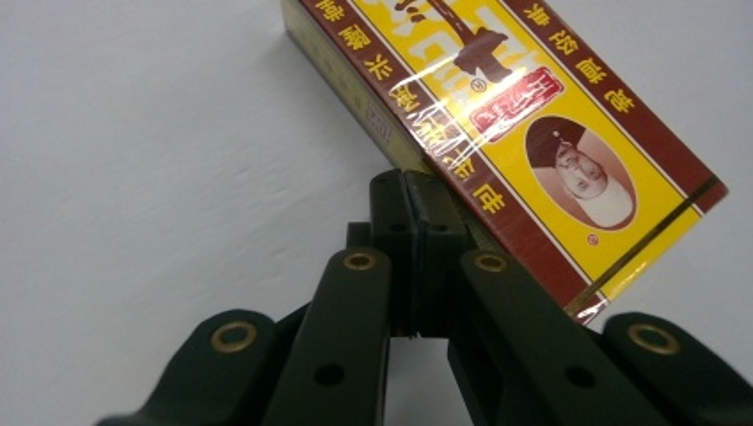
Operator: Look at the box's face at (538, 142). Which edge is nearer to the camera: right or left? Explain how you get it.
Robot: Normal (right, down, forward): x=0.08, y=-0.25, z=-0.97
Result: Left.
